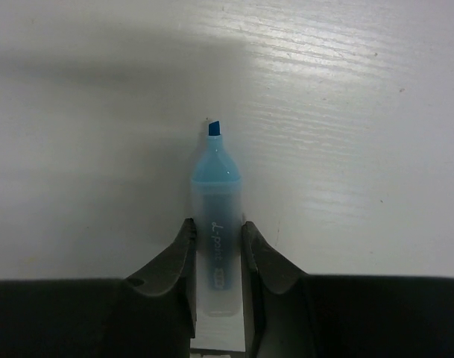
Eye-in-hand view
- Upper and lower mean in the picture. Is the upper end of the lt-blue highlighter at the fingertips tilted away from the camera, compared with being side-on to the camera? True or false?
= false
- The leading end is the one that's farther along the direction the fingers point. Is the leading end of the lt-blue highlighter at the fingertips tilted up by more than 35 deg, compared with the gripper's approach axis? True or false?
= true
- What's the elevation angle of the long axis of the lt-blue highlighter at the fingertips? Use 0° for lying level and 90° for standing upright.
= 6 deg
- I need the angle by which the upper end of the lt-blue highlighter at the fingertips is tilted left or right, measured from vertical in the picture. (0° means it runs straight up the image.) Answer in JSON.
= {"direction": "left", "degrees": 2}
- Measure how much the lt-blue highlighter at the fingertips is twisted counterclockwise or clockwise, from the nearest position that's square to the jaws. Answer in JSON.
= {"direction": "counterclockwise", "degrees": 1}
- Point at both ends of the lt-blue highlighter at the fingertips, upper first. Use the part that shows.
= (214, 121) and (220, 316)
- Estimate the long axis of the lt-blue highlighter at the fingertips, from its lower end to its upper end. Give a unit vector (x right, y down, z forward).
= x=-0.02, y=-0.97, z=-0.25
